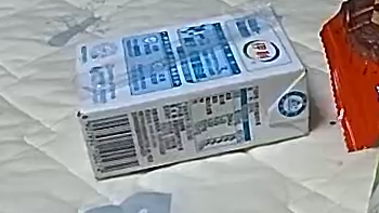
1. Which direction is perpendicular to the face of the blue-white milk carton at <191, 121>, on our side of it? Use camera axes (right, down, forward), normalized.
[0.18, 0.56, -0.81]
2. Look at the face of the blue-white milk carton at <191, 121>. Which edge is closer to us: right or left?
Left.
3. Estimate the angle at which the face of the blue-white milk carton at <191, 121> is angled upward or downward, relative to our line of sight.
Down by 36°.
